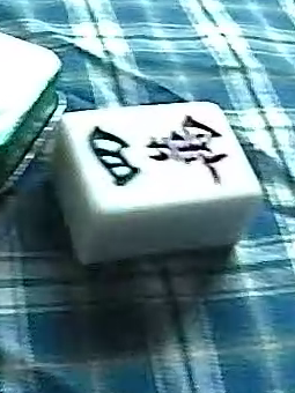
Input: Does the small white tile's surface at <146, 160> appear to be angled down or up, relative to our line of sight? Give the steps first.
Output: Normal (right, down, forward): x=0.23, y=-0.62, z=-0.75
Result: up
